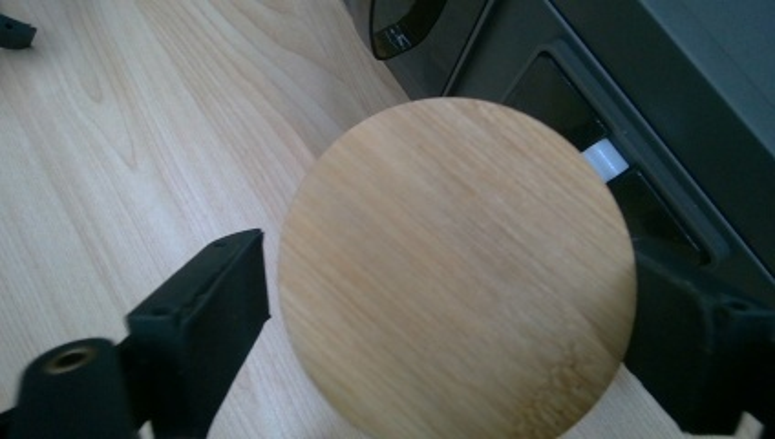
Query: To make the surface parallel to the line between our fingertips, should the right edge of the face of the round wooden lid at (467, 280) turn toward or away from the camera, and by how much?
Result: turn it 4° toward the camera
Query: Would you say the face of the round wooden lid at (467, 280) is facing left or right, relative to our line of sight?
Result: right
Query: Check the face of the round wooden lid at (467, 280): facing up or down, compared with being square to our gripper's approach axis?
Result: up
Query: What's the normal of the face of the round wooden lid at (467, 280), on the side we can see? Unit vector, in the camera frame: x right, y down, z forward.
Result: [0.08, -0.21, -0.97]
